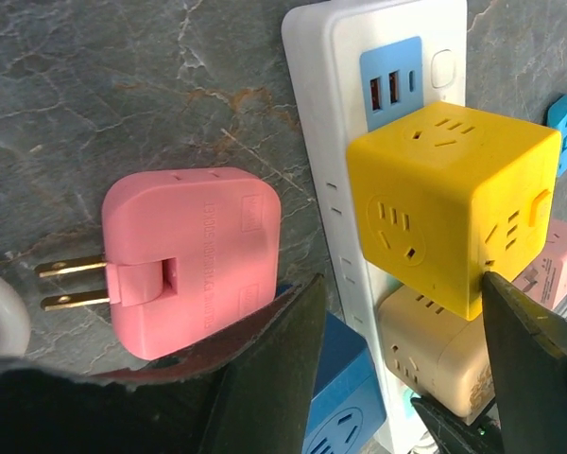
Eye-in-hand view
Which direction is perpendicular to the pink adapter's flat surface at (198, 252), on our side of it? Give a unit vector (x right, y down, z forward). x=0.51, y=0.35, z=-0.78
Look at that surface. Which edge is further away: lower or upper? the lower edge
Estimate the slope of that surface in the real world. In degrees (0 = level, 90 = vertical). 2 degrees
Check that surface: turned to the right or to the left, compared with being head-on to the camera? to the right
